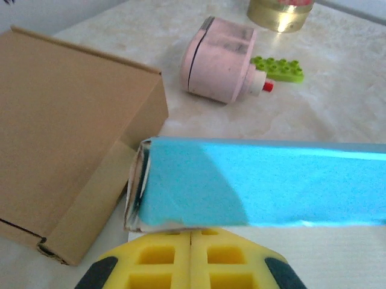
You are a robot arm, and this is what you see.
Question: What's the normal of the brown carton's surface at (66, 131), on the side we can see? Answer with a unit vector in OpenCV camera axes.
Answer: (0.12, -0.59, -0.79)

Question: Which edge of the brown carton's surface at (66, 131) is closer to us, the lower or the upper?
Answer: Lower.

